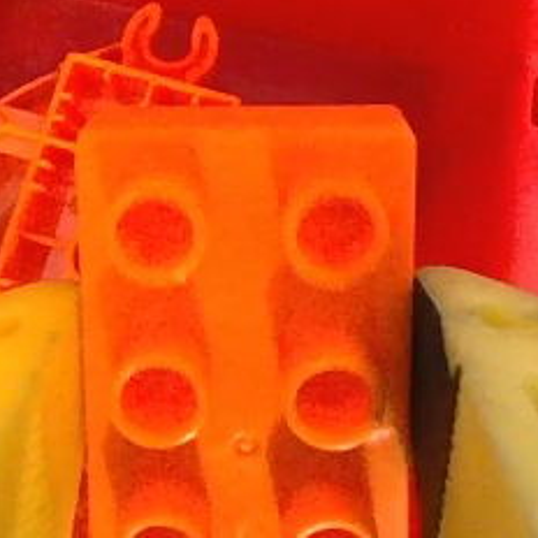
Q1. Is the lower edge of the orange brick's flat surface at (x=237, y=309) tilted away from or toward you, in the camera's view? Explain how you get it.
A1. Normal (right, down, forward): [0.06, 0.39, -0.92]
Result: Away.

